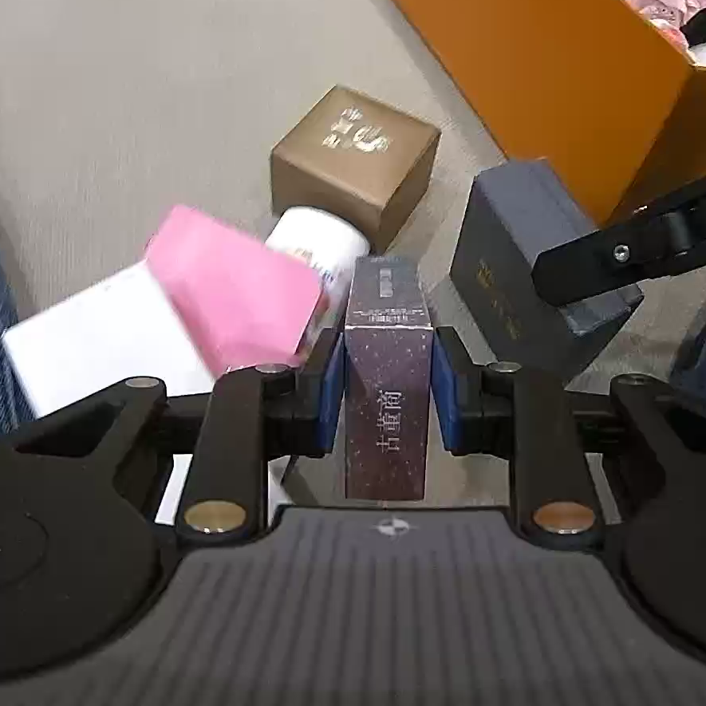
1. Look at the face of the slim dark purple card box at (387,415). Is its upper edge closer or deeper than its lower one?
closer
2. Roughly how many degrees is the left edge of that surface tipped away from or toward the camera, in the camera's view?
0°
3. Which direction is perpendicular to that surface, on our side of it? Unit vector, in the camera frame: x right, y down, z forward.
[-0.06, 0.39, -0.92]
